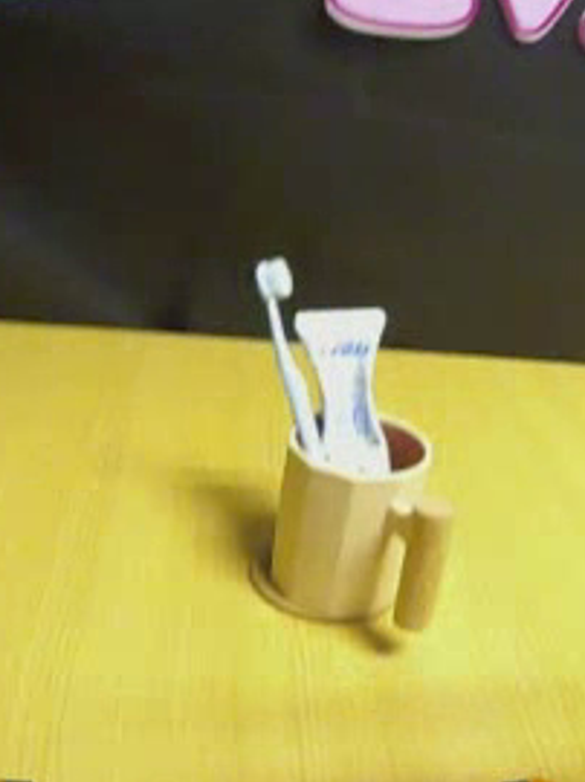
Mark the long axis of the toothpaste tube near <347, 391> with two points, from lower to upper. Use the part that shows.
<355, 474> and <339, 308>

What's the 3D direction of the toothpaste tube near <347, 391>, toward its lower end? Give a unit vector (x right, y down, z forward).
[0.08, 0.99, -0.07]

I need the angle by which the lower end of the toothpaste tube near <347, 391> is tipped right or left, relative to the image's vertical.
5° right

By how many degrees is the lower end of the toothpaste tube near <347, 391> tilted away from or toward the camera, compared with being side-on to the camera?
4° toward the camera

